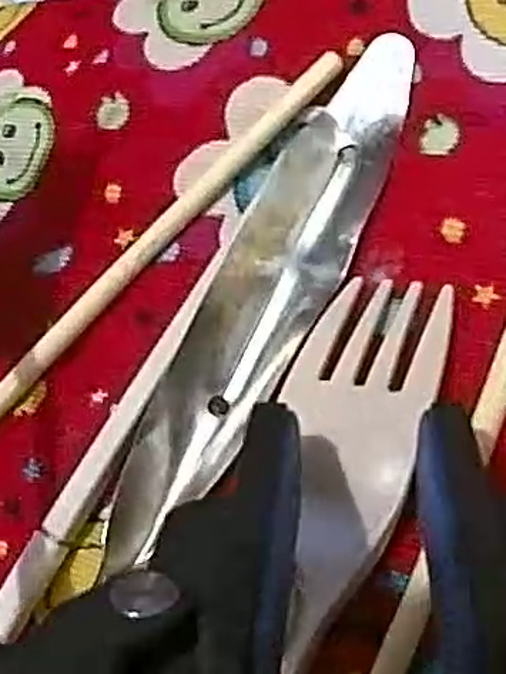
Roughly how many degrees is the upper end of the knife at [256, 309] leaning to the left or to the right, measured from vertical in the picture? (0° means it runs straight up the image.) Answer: 29° to the right
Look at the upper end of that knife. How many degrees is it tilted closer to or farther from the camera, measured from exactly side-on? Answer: 13° farther from the camera
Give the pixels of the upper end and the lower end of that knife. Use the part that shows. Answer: [408, 39] and [108, 580]
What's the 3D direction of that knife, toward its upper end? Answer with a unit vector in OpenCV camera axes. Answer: x=0.48, y=-0.86, z=0.17
